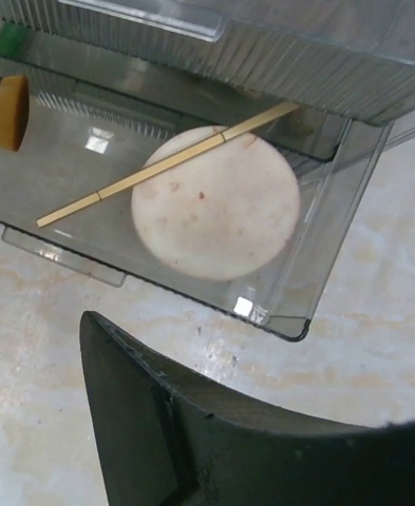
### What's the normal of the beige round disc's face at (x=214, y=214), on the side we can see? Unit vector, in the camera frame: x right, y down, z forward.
[0.18, -0.04, -0.98]

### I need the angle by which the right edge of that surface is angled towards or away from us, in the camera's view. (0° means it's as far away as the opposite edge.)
11° away

